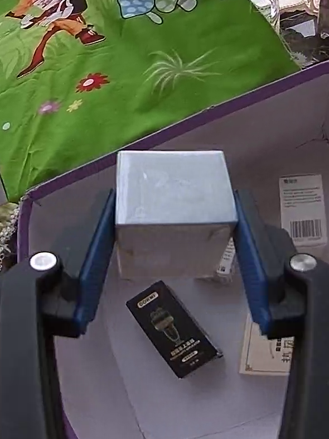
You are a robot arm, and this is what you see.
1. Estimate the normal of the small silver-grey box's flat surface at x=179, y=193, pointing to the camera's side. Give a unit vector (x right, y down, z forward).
x=0.09, y=-0.58, z=-0.81
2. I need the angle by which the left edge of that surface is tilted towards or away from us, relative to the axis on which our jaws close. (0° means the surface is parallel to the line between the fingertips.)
towards us by 6°
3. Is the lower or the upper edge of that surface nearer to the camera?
the lower edge
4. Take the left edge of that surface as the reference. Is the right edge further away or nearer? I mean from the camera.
further away
